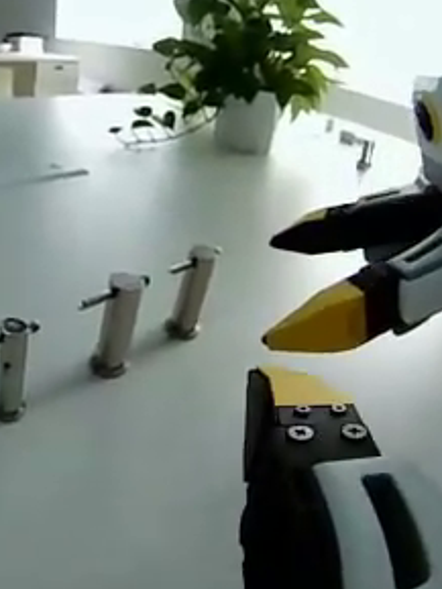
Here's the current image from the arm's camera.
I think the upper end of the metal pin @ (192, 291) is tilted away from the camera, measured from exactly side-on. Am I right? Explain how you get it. Ends: upper (204, 244); lower (178, 338)
Axis, lower to upper (right, down, forward): x=0.25, y=-0.83, z=-0.49
Result: No
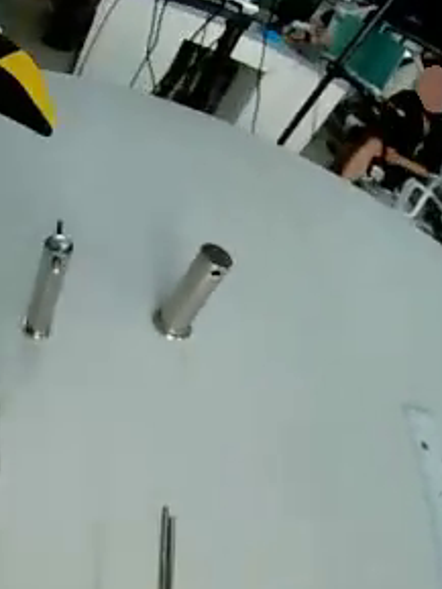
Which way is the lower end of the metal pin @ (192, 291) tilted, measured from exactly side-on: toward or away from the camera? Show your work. Ends: lower (163, 335); upper (221, 248)
Axis, upper to lower (right, down, forward): x=-0.48, y=0.65, z=0.59
Result: Away
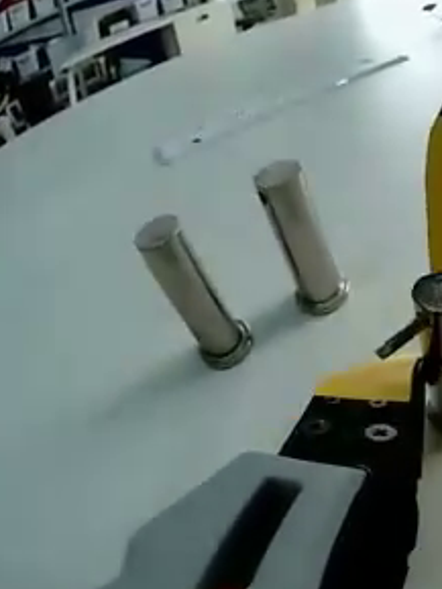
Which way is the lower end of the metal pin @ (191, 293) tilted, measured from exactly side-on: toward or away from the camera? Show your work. Ends: lower (239, 362); upper (148, 221)
Axis, upper to lower (right, down, forward): x=0.41, y=0.67, z=0.61
Result: Away
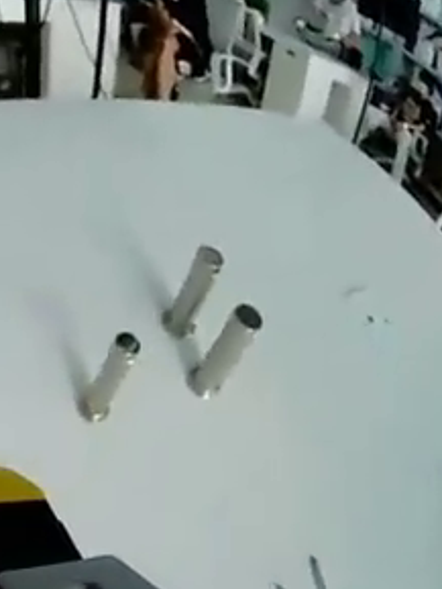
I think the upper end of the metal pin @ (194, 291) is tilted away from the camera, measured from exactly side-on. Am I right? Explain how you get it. Ends: upper (214, 248); lower (172, 334)
Axis, lower to upper (right, down, forward): x=0.42, y=-0.71, z=-0.57
Result: No
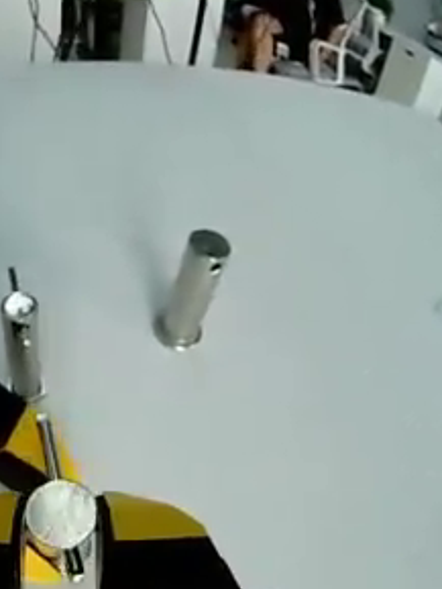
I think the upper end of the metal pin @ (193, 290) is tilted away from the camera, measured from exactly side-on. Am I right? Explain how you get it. Ends: upper (212, 231); lower (172, 349)
Axis, lower to upper (right, down, forward): x=0.29, y=-0.68, z=-0.68
Result: No
